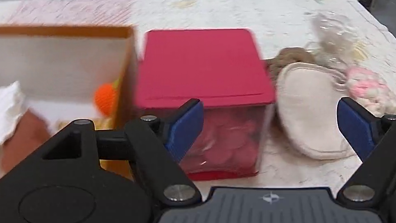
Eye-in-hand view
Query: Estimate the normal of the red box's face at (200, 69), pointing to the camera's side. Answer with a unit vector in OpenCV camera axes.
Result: [0.00, -0.68, -0.73]
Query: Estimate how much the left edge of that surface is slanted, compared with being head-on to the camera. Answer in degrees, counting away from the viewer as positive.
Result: -2
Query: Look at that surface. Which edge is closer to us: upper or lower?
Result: the lower edge
